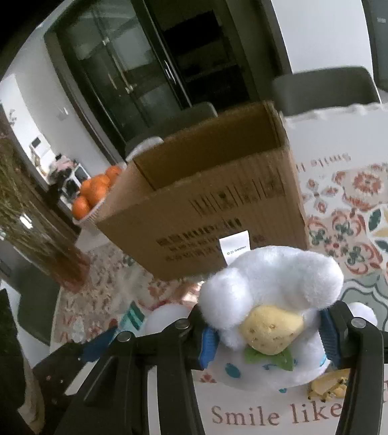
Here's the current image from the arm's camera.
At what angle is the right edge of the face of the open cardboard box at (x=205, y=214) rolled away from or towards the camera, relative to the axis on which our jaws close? Away by 6 degrees
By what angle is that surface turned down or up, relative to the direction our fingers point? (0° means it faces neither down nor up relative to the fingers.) Down by 37 degrees
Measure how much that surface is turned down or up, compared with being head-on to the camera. Down by 47 degrees
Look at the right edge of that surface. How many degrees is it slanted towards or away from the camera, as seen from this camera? Towards by 8 degrees
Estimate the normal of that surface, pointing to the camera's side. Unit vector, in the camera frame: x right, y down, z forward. x=-0.13, y=0.74, z=-0.66
